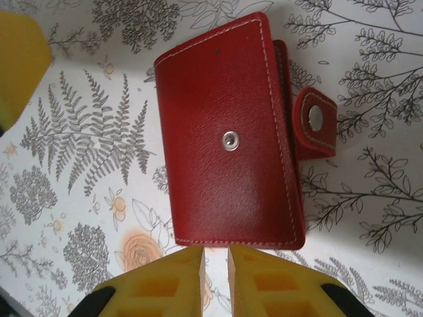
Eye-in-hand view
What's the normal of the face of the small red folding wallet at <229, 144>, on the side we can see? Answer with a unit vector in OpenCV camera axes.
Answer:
(-0.51, 0.10, -0.86)
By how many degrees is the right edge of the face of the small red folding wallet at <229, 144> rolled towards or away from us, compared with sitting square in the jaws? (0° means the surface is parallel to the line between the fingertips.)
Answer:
Towards by 30°
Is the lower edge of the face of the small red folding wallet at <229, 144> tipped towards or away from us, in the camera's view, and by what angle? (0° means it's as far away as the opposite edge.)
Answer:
Away by 4°
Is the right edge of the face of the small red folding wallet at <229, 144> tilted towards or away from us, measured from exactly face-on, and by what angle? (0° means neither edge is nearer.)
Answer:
Towards by 27°
